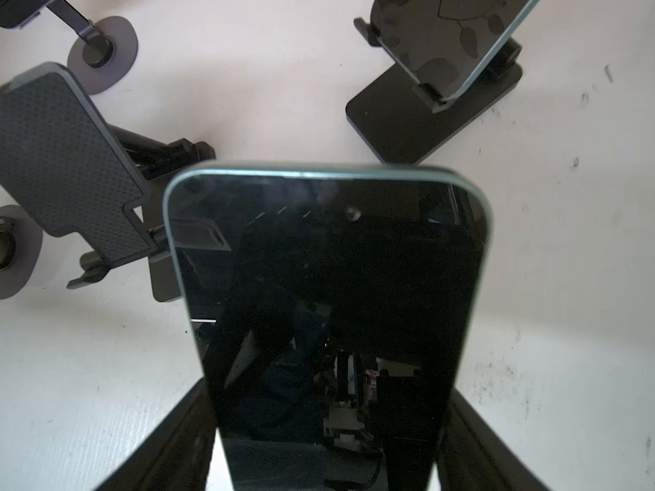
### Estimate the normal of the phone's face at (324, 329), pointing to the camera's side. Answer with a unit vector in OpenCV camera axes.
[-0.09, 0.45, -0.89]

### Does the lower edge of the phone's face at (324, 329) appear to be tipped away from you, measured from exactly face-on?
Yes.

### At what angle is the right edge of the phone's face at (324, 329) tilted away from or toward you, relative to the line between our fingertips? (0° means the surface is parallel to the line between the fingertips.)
6 deg toward.

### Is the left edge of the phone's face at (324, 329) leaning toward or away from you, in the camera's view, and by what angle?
8 deg away.

